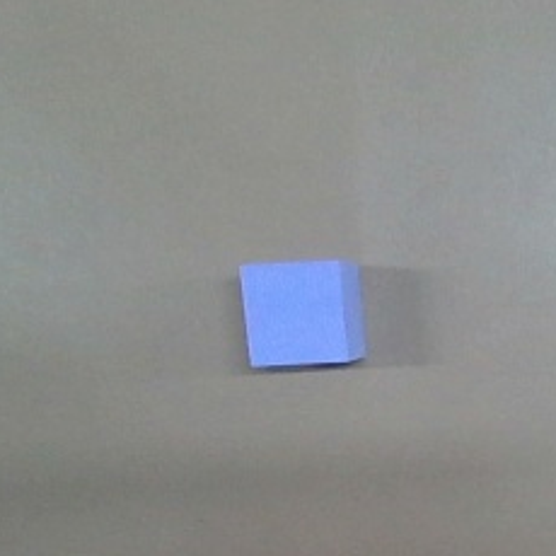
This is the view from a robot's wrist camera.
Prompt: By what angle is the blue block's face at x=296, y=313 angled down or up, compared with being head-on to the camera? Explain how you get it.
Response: Normal (right, down, forward): [-0.25, -0.03, -0.97]
Result: 0°

